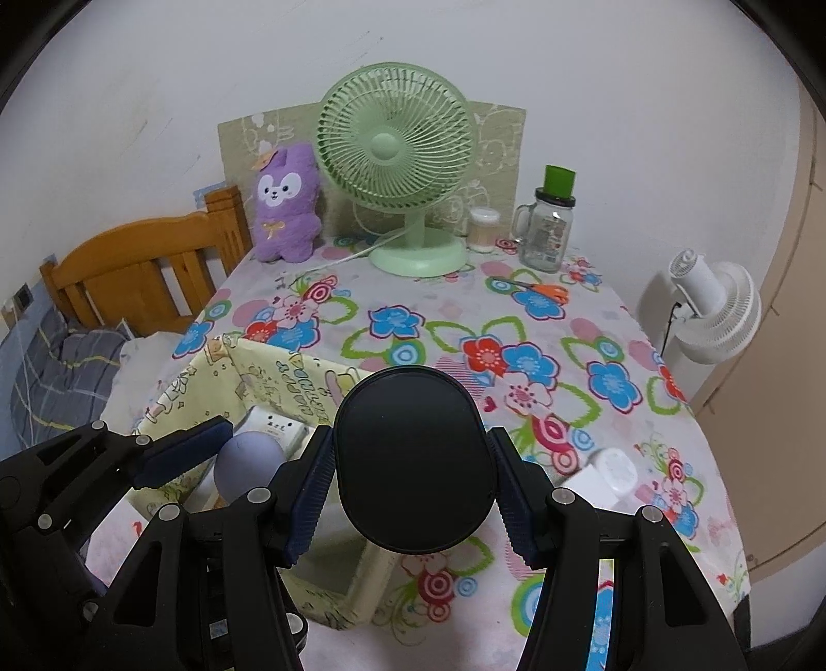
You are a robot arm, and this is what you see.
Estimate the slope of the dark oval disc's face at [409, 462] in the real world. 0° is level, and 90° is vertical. 8°.
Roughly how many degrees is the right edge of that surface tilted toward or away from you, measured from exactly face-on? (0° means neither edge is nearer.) Toward me by 5°.
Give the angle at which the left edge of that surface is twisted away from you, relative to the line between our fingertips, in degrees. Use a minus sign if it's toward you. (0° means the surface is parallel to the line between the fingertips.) 5
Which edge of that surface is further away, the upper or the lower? The upper edge.
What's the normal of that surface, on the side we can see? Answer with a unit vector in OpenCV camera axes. [-0.08, -0.68, -0.73]
